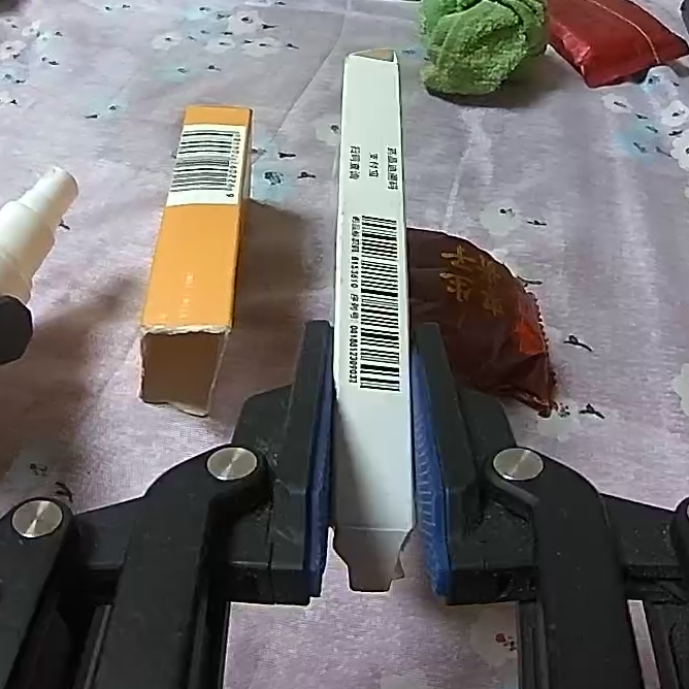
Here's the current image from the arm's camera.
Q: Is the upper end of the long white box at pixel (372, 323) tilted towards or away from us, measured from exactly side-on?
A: away
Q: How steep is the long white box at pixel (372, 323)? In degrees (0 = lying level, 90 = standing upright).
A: 11°
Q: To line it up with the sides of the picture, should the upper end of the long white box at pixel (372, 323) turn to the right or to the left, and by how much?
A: turn it 1° right
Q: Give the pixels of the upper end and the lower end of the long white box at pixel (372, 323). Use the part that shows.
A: (368, 51) and (375, 592)
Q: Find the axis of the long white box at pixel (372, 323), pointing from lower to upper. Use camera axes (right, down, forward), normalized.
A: [0.01, -0.91, 0.41]
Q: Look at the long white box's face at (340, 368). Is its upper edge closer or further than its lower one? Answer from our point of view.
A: further
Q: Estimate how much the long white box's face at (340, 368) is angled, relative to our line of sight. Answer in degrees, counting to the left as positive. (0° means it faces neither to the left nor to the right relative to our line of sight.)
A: -4
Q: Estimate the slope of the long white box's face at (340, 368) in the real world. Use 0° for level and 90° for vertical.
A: 11°
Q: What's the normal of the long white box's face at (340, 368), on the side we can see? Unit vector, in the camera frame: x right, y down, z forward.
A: [0.08, -0.41, -0.91]
